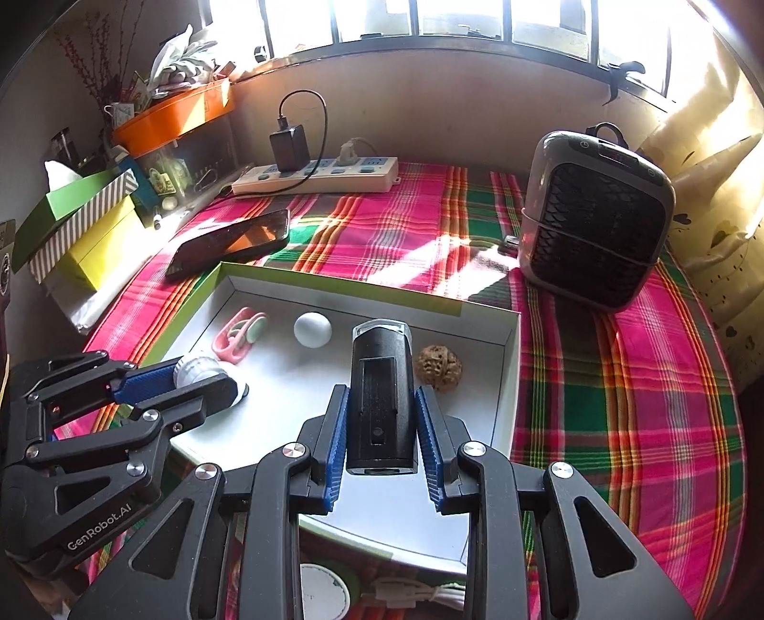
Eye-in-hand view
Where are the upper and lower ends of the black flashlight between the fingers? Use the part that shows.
(383, 319) and (380, 475)
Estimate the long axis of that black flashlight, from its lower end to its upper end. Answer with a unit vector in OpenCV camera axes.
[0.02, -0.78, 0.63]
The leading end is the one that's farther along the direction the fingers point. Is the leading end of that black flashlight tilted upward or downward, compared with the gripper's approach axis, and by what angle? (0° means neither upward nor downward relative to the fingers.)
38 degrees up.
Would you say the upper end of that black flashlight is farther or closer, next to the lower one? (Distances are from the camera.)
Farther.
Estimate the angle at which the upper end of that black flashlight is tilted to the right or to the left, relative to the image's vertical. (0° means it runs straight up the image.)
1 degree right.
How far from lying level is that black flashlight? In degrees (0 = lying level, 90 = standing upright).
3 degrees.
